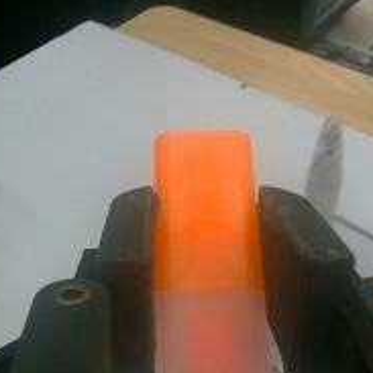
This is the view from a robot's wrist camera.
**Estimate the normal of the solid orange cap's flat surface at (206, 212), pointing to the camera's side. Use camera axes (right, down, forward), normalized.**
[0.02, -0.49, -0.87]

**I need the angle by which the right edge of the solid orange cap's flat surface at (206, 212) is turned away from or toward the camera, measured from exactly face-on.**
4° away.

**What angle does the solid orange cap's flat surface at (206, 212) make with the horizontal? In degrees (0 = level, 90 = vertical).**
15°.

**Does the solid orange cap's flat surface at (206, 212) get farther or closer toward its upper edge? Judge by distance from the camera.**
Farther.

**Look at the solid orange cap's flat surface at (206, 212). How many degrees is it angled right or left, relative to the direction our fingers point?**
1° left.

